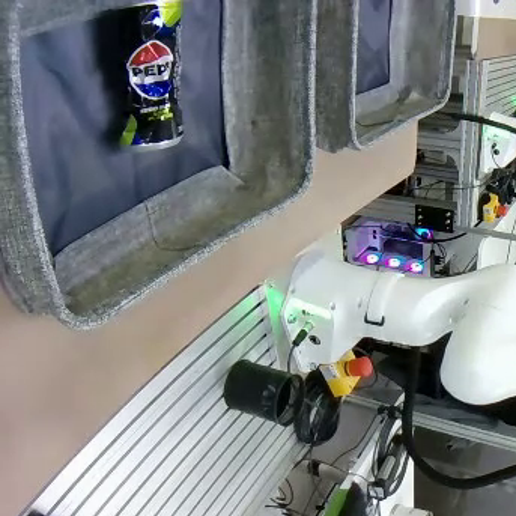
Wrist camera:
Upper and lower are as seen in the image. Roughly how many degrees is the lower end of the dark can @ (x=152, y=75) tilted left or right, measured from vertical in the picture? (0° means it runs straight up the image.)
right by 1 deg
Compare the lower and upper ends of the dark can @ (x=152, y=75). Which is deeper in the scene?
lower
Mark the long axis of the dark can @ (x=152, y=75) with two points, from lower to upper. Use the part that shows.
(x=155, y=149) and (x=152, y=2)
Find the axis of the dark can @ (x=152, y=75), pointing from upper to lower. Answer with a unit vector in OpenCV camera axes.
[0.08, 0.88, 0.47]
